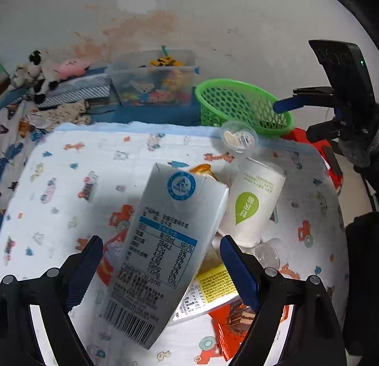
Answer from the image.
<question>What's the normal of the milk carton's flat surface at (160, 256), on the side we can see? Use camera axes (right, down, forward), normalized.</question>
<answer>x=-0.21, y=-0.23, z=-0.95</answer>
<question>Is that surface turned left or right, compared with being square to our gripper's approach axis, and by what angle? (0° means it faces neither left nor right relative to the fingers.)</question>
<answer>Left by 25 deg.</answer>
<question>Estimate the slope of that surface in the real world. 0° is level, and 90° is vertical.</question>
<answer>24 deg.</answer>
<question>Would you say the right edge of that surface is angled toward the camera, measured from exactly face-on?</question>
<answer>Yes.</answer>
